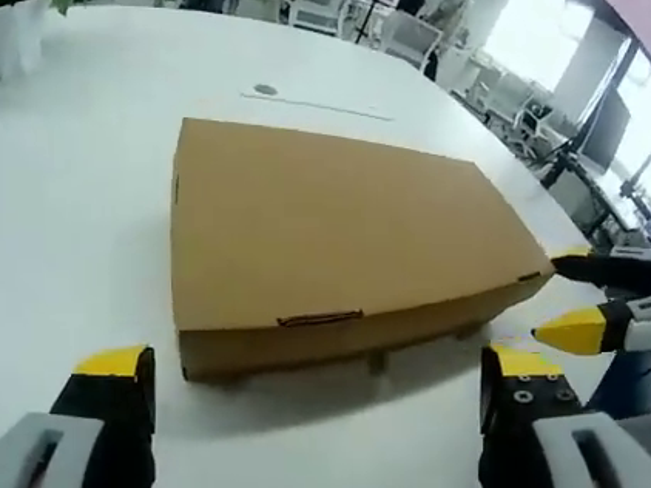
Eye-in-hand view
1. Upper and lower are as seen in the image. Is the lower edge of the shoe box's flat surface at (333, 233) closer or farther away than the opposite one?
closer
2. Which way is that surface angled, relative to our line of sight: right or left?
right
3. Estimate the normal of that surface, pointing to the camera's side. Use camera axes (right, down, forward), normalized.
[0.35, -0.62, -0.71]
